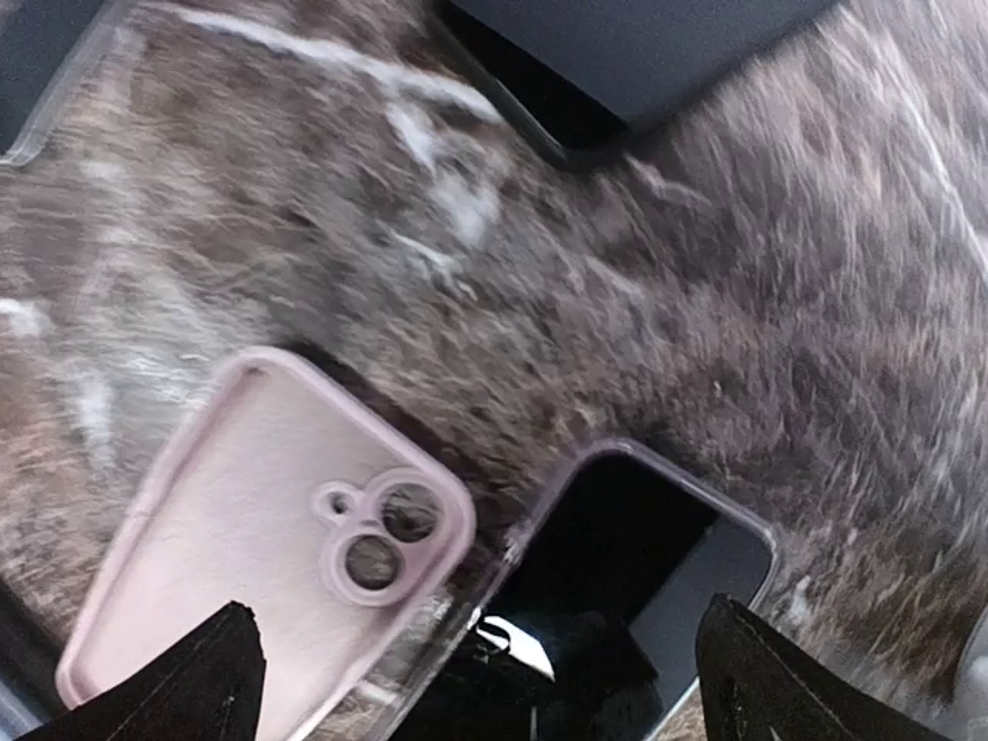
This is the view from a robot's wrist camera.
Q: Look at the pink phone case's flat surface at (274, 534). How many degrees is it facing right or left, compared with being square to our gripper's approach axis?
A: Right by 4 degrees
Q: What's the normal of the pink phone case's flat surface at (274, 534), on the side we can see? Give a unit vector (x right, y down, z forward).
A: [0.09, 0.02, -1.00]
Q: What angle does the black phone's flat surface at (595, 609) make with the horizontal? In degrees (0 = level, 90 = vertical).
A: 2 degrees
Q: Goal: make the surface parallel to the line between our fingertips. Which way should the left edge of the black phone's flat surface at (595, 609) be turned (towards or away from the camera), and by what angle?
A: Turn it away from the camera by 3 degrees
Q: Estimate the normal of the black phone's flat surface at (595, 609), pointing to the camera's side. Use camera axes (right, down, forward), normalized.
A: [0.07, 0.05, -1.00]
